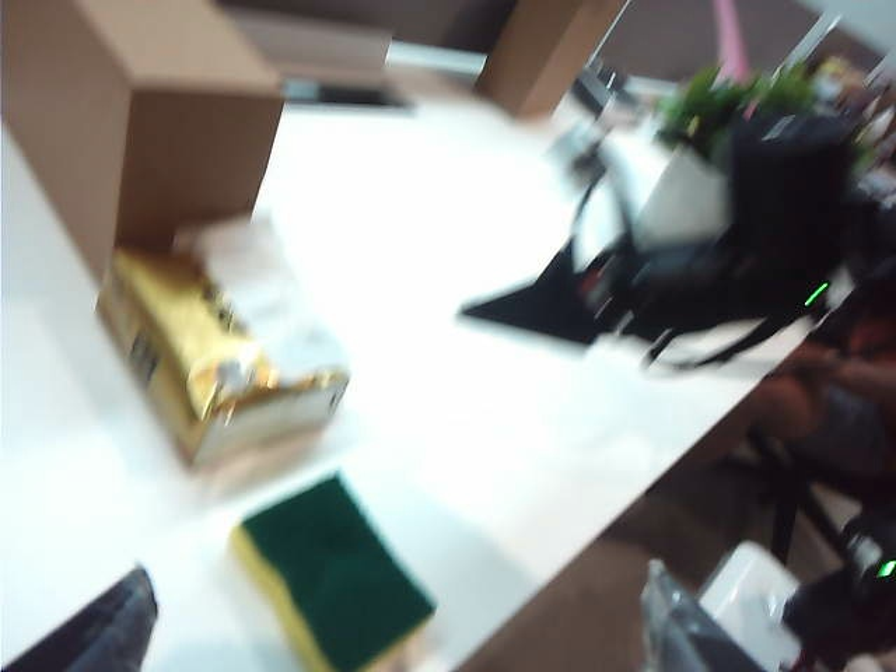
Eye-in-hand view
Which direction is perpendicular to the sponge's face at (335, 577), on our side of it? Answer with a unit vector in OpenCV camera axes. (0.39, -0.69, -0.61)
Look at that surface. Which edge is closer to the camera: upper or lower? lower
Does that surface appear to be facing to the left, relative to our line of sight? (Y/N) N
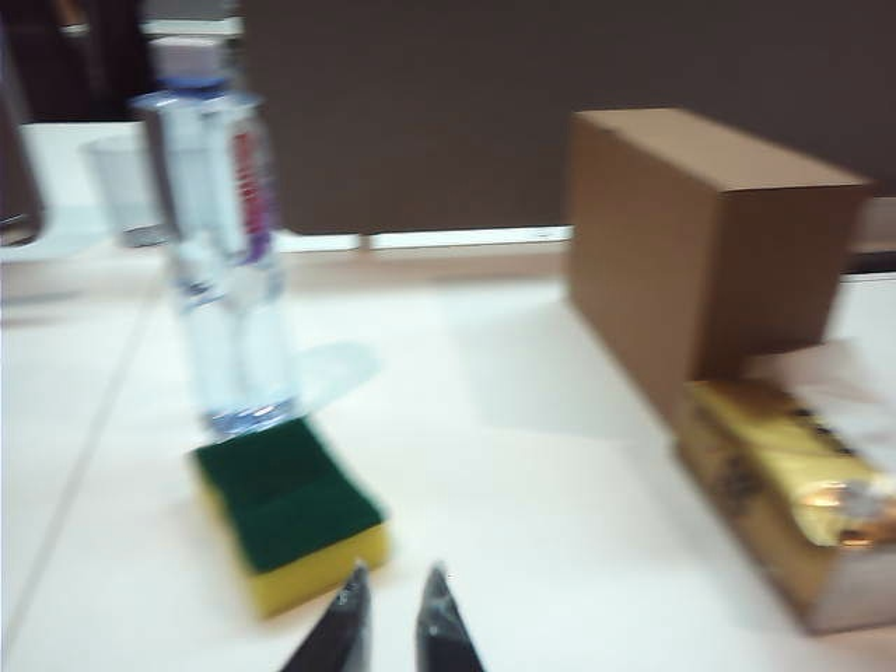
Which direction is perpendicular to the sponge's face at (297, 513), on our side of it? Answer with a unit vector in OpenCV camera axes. (0.04, -0.88, -0.47)
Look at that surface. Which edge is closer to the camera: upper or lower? lower
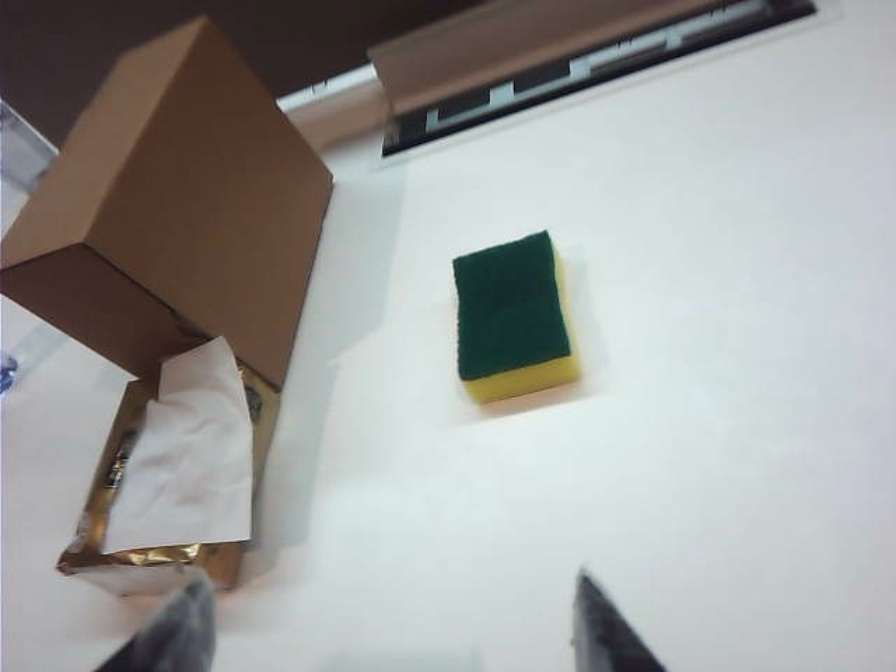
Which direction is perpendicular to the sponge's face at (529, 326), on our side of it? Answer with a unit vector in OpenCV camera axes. (-0.37, -0.55, -0.75)
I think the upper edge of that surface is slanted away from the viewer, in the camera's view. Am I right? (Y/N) Y
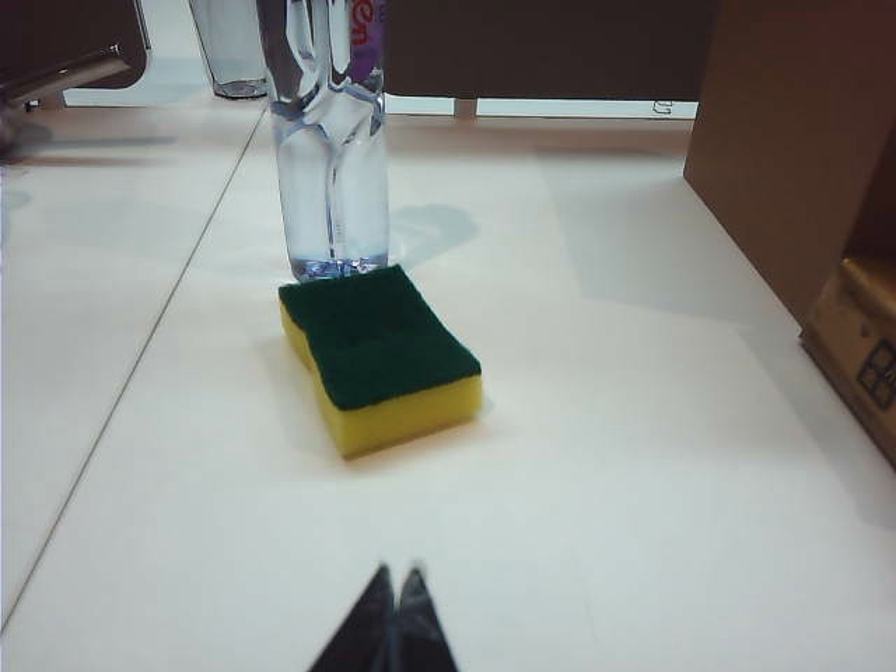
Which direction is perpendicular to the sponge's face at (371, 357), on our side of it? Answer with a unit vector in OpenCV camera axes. (0.03, -0.80, -0.59)
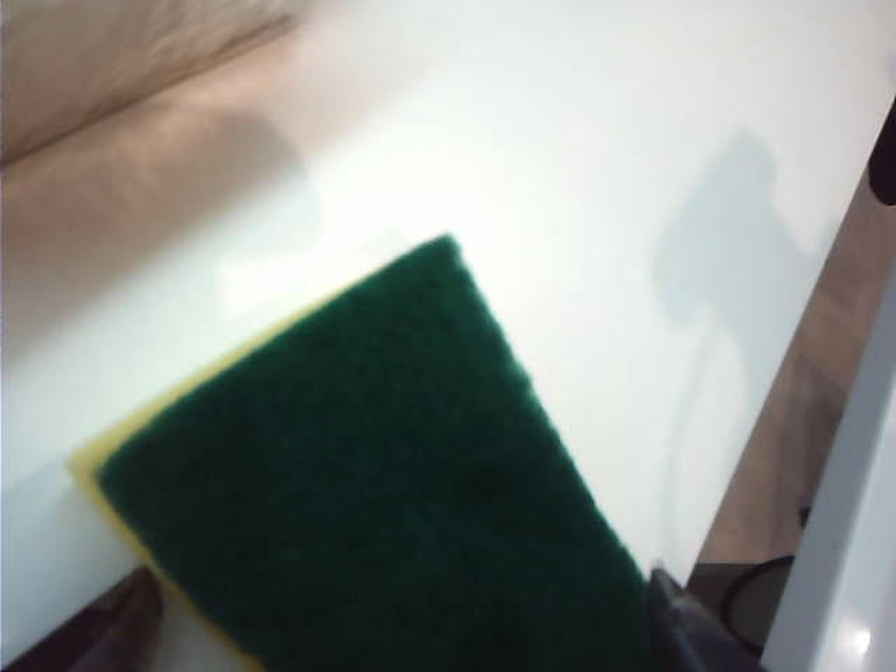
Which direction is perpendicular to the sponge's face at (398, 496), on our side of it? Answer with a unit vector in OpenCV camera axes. (0.48, -0.23, -0.85)
